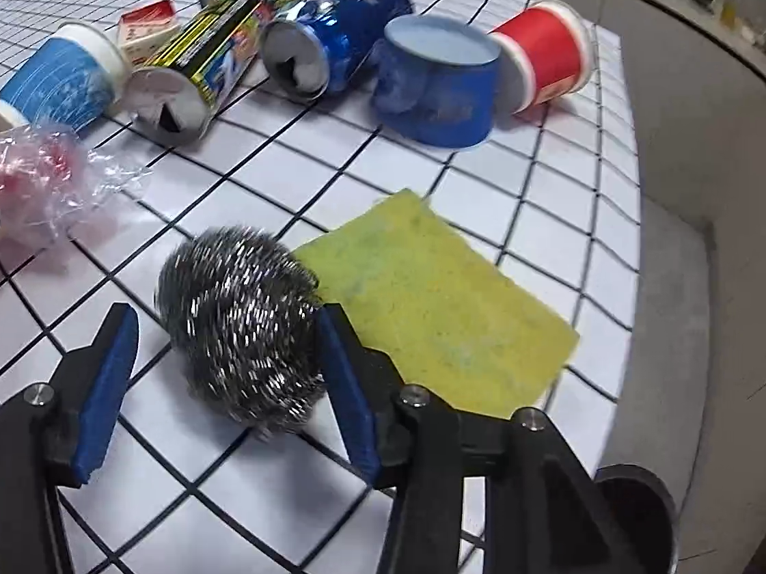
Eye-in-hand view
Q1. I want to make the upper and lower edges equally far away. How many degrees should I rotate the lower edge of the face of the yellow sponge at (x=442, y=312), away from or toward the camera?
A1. turn it away from the camera by 27 degrees

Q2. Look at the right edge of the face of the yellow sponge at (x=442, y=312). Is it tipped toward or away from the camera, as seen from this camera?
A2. away

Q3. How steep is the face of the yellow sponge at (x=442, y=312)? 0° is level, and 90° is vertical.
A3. 3 degrees

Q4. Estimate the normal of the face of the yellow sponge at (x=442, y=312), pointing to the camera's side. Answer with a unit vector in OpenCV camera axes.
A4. [0.18, -0.49, -0.85]

